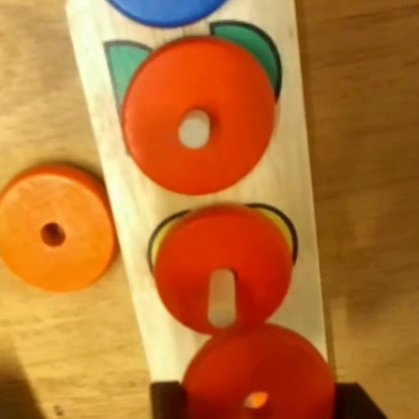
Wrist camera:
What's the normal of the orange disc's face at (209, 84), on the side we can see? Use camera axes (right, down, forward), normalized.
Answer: (0.04, 0.35, -0.94)
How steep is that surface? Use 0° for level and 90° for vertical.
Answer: 3 deg
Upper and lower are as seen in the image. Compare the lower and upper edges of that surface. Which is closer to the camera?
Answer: Upper
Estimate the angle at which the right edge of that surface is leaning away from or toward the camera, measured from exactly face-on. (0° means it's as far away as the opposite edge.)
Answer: 2 deg away
